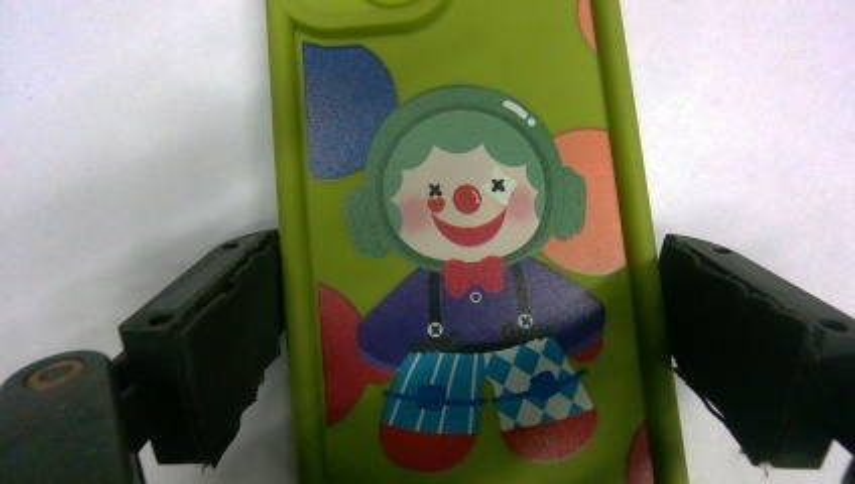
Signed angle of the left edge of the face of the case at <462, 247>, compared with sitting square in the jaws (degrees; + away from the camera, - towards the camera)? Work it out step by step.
Normal (right, down, forward): [-0.01, -0.09, -1.00]
Line between the fingertips: [1.00, 0.00, 0.00]
Result: 1
